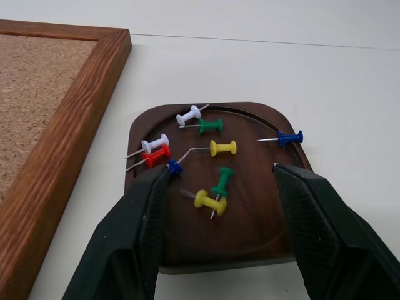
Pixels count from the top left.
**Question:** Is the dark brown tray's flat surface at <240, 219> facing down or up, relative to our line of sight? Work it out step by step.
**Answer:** Normal (right, down, forward): [0.04, -0.70, -0.71]
Result: Up.

